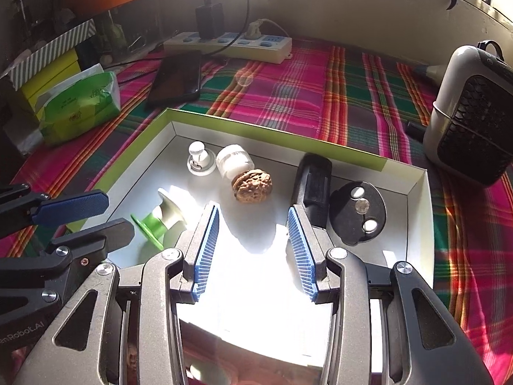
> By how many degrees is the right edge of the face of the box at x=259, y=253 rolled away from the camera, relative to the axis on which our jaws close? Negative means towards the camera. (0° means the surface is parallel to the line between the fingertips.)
-3
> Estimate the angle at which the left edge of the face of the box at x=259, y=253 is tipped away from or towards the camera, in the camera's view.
Away by 2 deg.
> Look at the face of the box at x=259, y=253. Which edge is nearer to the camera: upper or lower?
Lower.
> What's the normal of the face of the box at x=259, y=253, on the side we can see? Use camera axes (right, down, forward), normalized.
(-0.04, -0.54, -0.84)
